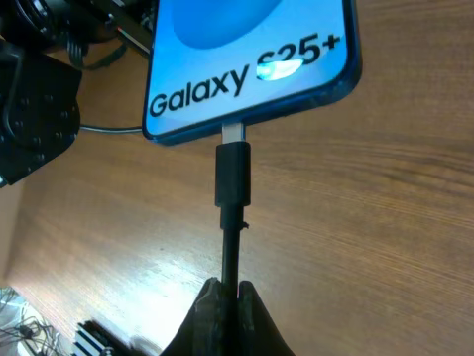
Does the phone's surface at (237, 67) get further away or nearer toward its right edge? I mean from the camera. Nearer
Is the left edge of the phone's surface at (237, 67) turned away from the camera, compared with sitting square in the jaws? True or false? True
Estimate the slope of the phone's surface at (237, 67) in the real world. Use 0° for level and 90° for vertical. 6°
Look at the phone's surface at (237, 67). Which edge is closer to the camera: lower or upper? The lower edge
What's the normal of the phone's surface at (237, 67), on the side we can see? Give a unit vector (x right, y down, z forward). (-0.52, -0.25, -0.82)
